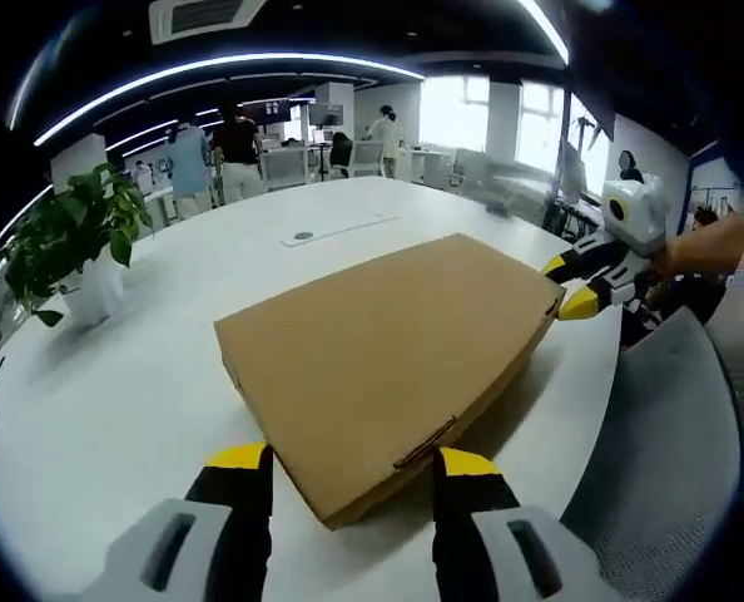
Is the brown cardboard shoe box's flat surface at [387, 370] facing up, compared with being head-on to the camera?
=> Yes.
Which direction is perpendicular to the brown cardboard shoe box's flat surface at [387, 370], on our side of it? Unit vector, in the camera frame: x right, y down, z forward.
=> (0.03, -0.82, -0.57)
